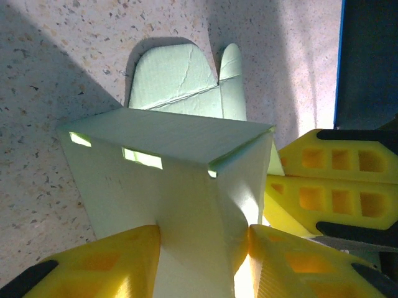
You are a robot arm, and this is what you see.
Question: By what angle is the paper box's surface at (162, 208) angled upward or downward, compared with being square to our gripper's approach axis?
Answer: 1 deg down.

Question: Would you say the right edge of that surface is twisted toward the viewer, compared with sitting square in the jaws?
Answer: Yes.

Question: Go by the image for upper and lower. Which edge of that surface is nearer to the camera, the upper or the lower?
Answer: Upper.

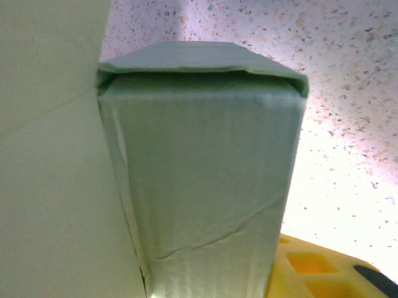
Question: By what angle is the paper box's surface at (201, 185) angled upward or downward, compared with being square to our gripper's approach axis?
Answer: 0 deg.

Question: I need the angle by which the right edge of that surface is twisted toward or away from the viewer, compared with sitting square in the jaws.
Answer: 1 deg away.

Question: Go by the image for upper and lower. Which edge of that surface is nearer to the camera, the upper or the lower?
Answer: Upper.

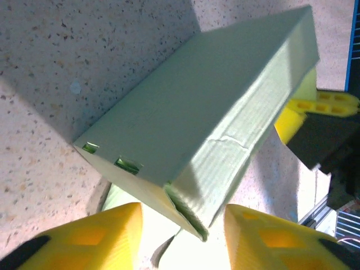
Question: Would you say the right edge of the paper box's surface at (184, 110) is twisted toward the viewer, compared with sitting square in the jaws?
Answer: Yes.

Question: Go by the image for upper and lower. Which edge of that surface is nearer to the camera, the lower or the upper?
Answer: Lower.

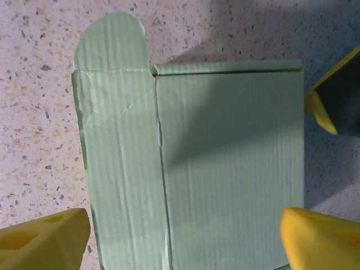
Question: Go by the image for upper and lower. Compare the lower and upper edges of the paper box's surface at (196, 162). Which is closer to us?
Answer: Upper.

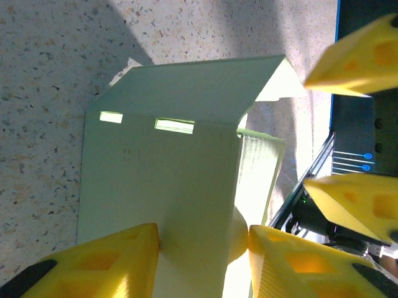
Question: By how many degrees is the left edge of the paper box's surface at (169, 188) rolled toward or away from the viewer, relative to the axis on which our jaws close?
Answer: 37 deg away.

